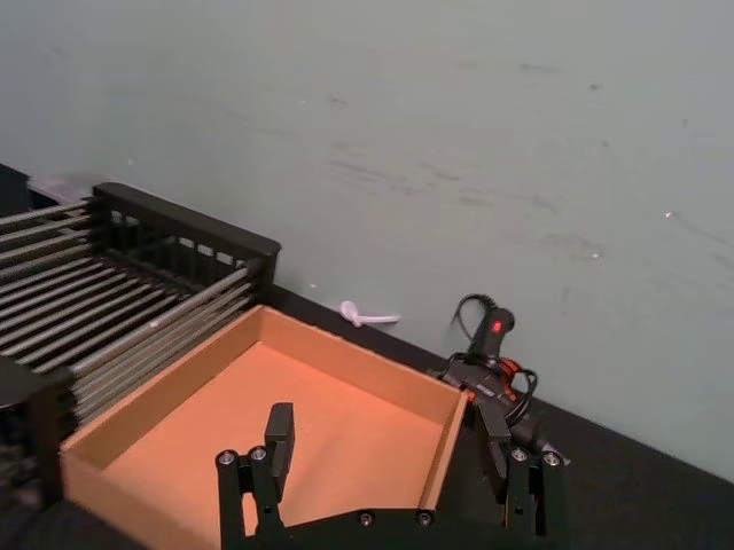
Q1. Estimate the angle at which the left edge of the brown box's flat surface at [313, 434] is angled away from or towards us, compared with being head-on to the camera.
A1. towards us by 12 degrees

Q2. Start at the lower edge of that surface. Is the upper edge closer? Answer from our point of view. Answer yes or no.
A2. no

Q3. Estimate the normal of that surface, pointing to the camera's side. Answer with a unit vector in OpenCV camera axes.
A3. (0.21, -0.88, -0.43)

